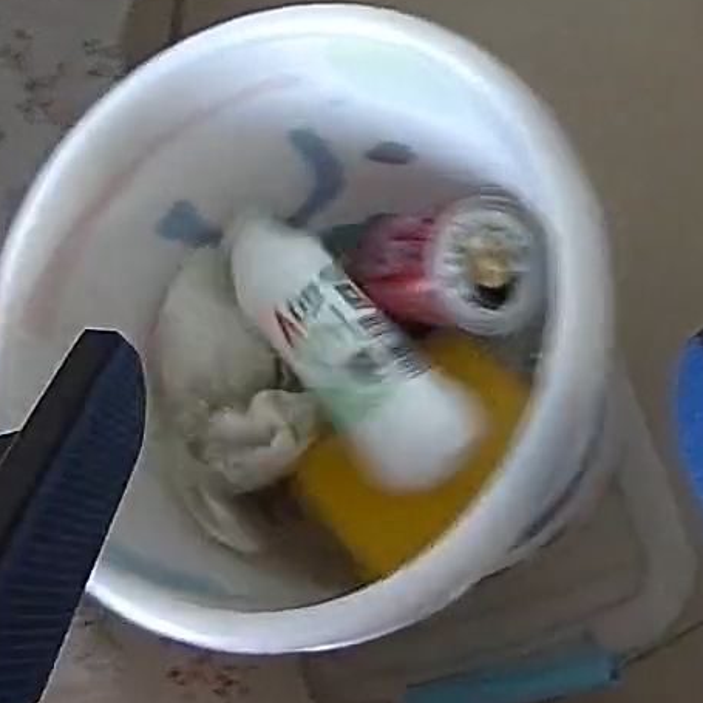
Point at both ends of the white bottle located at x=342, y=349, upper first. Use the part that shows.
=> x=240, y=217 and x=448, y=477
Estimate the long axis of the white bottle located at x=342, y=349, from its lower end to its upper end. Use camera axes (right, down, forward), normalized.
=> x=-0.58, y=-0.72, z=0.38
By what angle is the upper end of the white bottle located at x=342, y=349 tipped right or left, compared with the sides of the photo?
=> Left by 39°
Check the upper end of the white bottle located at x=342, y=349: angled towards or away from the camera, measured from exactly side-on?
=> Away from the camera
